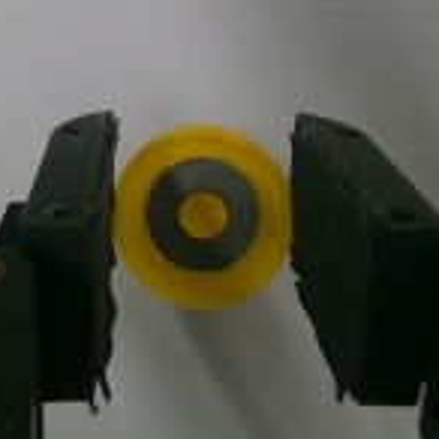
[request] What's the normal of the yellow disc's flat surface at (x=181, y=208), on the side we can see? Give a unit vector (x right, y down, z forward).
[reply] (0.09, 0.06, -0.99)
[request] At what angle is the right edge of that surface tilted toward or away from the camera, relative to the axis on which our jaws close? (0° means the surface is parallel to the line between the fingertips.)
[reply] 3° toward
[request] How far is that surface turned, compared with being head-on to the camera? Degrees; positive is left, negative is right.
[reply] -2
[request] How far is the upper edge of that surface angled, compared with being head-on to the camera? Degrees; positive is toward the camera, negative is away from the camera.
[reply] 3
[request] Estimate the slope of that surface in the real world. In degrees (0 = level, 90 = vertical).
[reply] 14°
